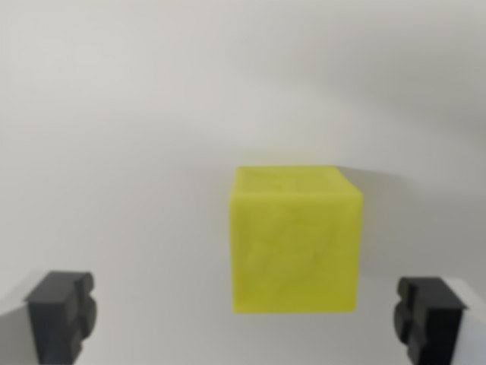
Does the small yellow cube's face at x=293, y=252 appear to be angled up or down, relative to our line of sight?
Down.
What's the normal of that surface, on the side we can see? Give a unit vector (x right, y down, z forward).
(0.03, 0.28, -0.96)
